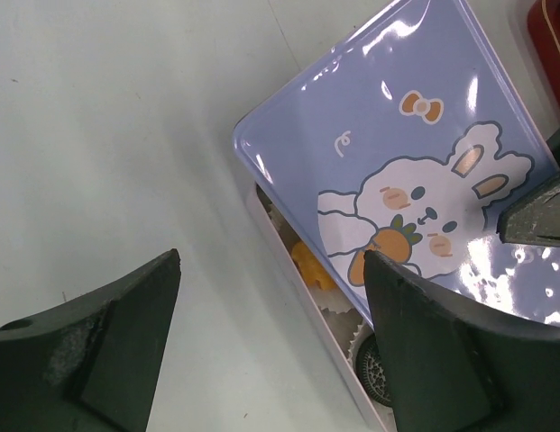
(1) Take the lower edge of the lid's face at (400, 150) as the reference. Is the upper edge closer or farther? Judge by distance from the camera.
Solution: closer
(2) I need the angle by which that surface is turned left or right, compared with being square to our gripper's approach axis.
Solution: left by 3 degrees
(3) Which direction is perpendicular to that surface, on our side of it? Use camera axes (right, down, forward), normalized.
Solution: (-0.03, 0.32, -0.95)
